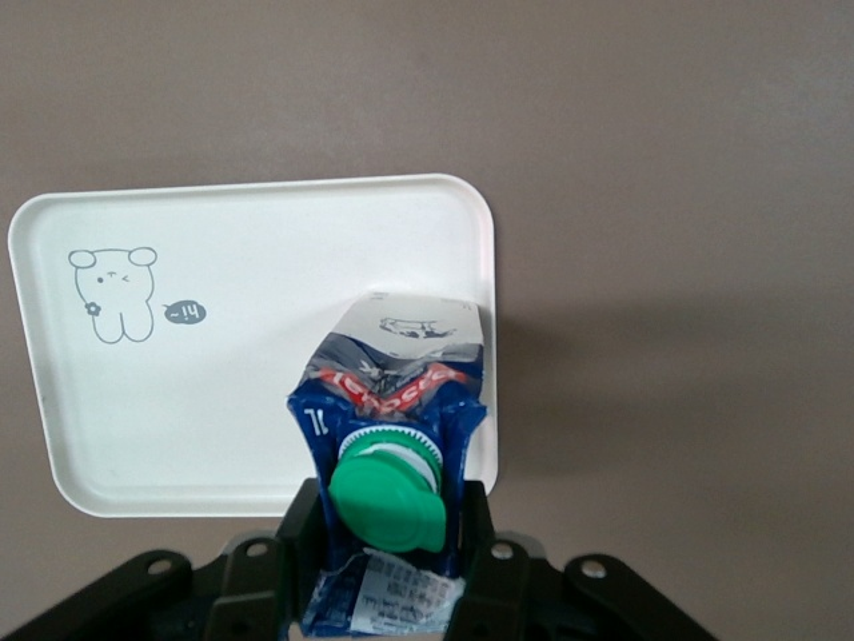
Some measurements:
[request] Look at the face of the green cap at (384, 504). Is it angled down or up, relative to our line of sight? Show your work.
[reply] Normal (right, down, forward): (-0.19, 0.22, -0.96)
Result: Down
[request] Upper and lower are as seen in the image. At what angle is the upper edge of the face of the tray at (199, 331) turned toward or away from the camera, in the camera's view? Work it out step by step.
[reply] Normal (right, down, forward): (-0.07, 0.18, -0.98)
Result: Toward the camera by 13°
